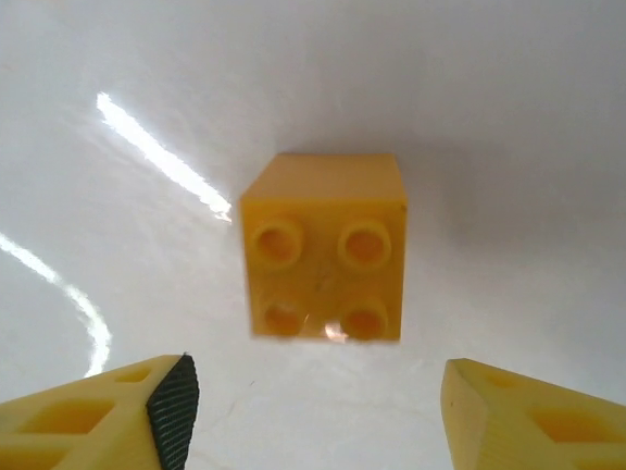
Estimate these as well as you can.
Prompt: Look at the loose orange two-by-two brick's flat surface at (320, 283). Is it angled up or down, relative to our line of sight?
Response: Down.

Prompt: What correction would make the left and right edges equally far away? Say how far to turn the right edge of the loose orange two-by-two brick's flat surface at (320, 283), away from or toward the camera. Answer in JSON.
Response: {"turn": "away", "degrees": 5}

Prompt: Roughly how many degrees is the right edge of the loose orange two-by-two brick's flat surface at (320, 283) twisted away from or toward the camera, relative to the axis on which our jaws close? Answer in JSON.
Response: {"direction": "toward", "degrees": 4}

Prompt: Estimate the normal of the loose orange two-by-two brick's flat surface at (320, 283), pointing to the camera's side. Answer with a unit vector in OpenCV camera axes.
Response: x=-0.09, y=0.34, z=-0.94

